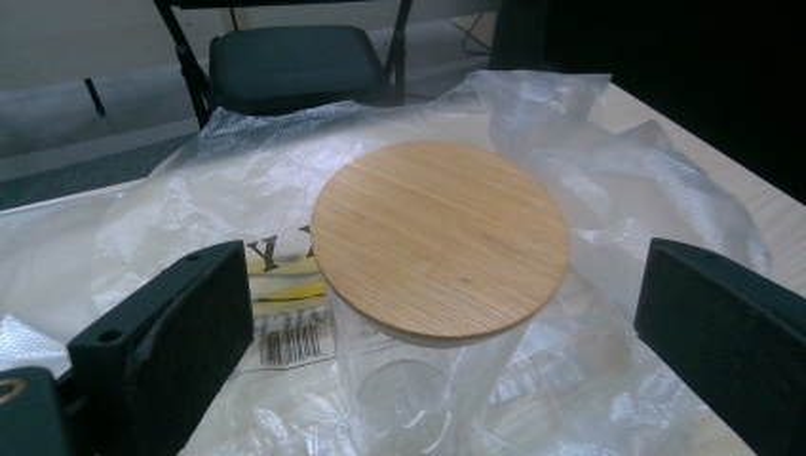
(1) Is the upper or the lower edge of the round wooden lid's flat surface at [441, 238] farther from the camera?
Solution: the upper edge
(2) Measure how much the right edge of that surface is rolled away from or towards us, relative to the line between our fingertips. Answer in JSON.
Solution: {"direction": "away", "degrees": 3}
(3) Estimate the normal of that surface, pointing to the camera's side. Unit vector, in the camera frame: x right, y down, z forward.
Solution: (0.05, -0.66, -0.75)
